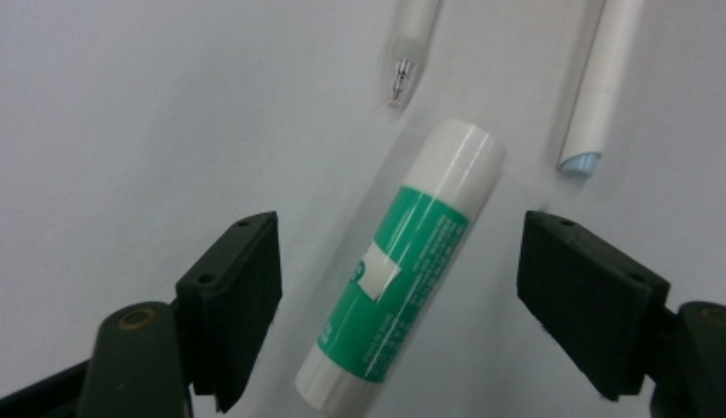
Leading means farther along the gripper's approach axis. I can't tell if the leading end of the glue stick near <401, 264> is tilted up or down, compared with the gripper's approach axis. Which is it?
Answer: Up.
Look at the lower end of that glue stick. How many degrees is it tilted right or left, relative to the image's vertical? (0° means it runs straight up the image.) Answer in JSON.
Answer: {"direction": "left", "degrees": 28}
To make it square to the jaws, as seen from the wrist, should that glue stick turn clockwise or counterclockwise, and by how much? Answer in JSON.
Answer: {"turn": "counterclockwise", "degrees": 30}
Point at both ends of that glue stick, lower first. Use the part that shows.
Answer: <321, 412> and <474, 125>
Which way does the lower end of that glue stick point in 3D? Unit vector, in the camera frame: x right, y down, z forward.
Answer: x=-0.47, y=0.88, z=-0.04
